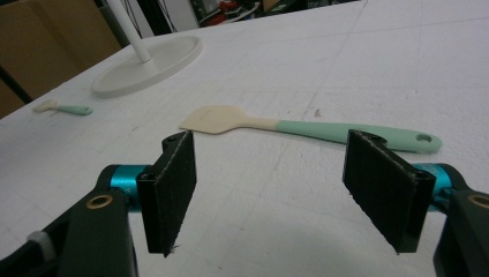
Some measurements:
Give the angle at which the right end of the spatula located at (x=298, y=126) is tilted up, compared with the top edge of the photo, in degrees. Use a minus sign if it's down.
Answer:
-6
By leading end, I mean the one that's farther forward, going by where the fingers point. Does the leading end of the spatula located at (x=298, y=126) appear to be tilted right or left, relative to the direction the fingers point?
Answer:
left
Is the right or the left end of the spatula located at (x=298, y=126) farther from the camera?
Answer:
the left end
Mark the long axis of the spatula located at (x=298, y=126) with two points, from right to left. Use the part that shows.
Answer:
(x=441, y=140) and (x=181, y=115)
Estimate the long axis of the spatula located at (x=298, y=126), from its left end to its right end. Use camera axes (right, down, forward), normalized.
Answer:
(0.80, 0.12, -0.59)
